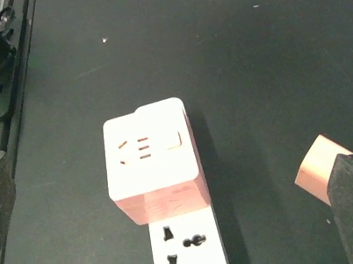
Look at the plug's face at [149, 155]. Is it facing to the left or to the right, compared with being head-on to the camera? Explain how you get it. Normal (right, down, forward): (-0.20, -0.45, -0.87)
Result: left
